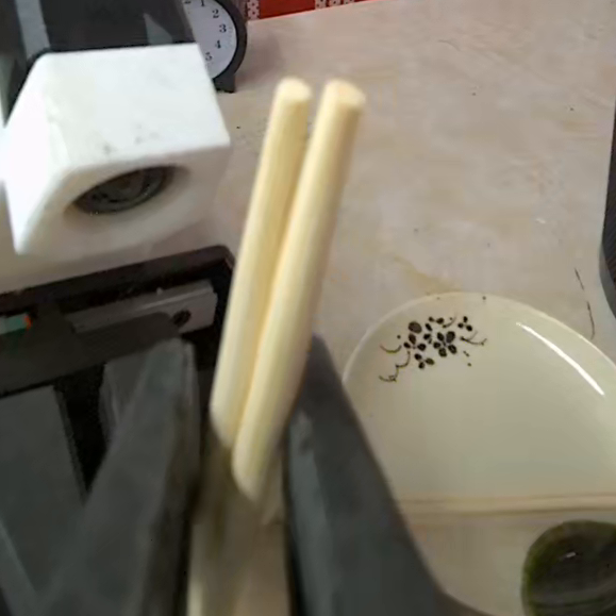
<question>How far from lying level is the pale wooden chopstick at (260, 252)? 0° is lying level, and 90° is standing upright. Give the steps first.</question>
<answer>Ends: upper (298, 79); lower (215, 450)
Axis, lower to upper (right, down, forward): [0.25, -0.84, -0.49]
Up: [0.02, -0.67, -0.74]
Result: 68°</answer>
